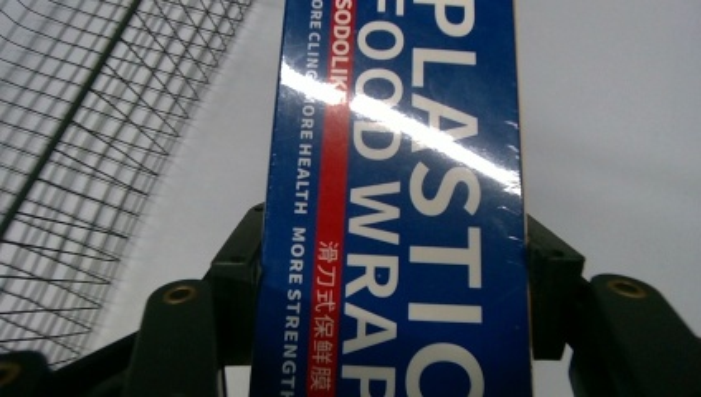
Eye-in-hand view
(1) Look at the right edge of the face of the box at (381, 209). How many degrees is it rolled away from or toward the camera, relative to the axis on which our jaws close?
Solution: 2° toward
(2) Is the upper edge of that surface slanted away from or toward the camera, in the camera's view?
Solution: Away
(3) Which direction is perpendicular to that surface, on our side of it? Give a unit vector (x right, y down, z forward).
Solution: (-0.02, -0.20, -0.98)
